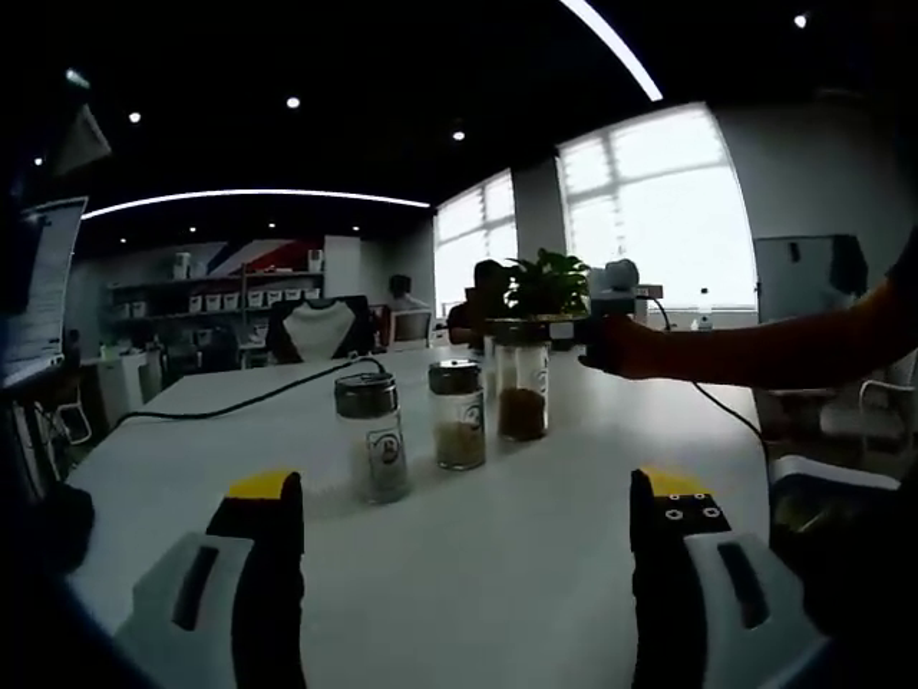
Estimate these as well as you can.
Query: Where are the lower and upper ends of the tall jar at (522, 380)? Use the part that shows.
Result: (523, 440) and (521, 320)
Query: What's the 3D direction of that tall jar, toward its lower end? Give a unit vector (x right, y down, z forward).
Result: (0.05, 1.00, 0.08)
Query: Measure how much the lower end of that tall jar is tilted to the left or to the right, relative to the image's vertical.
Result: 1° to the right
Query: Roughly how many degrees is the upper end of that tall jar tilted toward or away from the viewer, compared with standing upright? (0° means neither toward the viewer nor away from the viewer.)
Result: 0°
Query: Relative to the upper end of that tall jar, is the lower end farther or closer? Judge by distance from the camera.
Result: farther
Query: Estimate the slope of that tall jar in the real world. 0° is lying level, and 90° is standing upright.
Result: 90°
